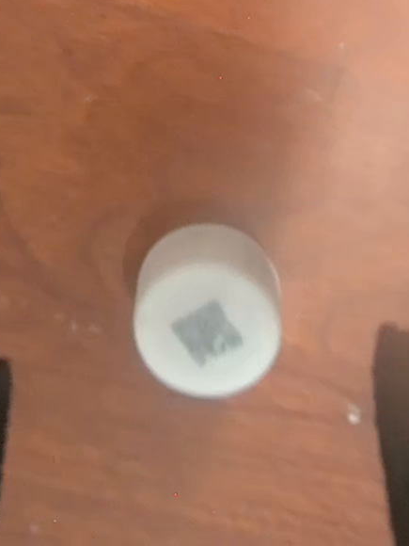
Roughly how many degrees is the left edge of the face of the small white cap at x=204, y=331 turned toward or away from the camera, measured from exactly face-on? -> 2 degrees away
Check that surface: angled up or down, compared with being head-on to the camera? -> down
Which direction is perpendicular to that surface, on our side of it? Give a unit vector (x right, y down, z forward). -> (-0.03, 0.55, -0.84)
